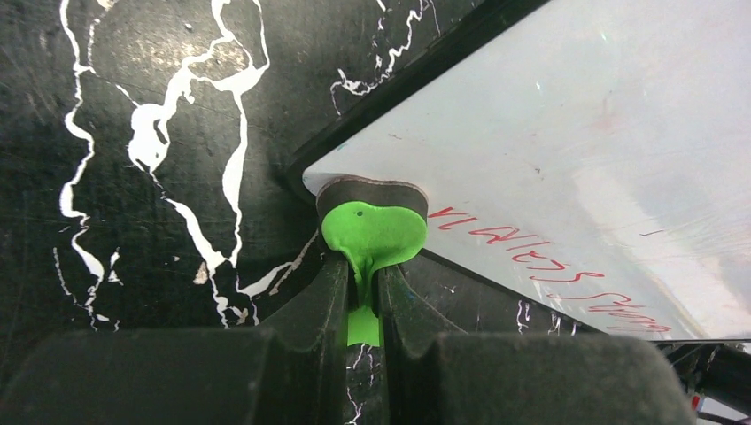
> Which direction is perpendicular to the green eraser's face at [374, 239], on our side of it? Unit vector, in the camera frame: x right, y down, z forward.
(0.02, 0.47, -0.88)
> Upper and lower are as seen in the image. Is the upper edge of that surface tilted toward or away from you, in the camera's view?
Toward
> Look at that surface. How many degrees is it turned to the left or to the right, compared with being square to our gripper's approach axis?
0°
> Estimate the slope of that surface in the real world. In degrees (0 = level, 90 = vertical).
34°
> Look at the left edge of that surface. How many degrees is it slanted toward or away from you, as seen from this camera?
Toward by 1°
